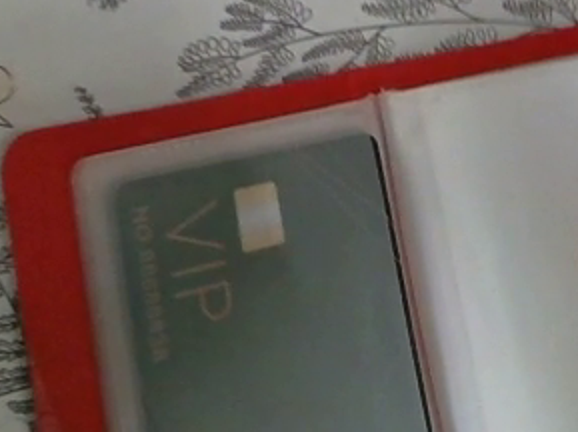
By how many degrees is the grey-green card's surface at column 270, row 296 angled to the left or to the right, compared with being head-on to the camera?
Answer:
26 degrees right.
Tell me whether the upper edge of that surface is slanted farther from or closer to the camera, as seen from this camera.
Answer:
Closer.
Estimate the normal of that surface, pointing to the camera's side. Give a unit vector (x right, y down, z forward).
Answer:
[0.45, 0.08, -0.89]
